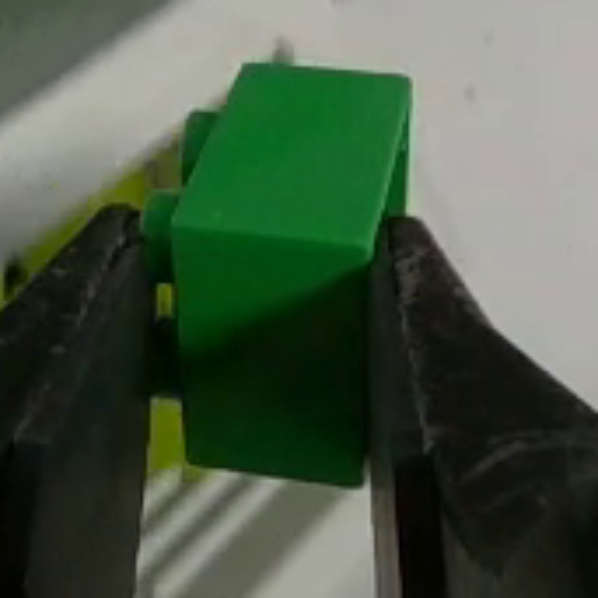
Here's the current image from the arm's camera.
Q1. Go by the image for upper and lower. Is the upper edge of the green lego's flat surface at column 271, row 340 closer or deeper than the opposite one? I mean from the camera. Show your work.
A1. Normal (right, down, forward): (-0.14, 0.61, -0.78)
Result: Closer.

